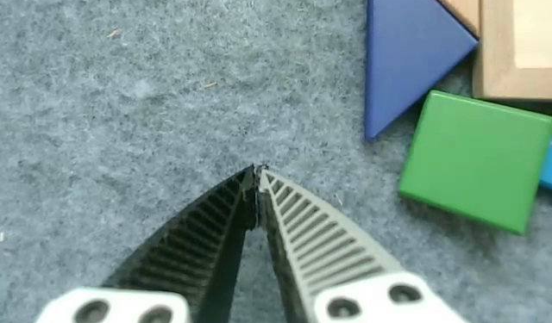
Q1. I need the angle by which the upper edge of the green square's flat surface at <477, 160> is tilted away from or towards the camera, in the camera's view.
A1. 6° away

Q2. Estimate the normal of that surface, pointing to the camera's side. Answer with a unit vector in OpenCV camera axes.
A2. (-0.34, -0.09, -0.93)

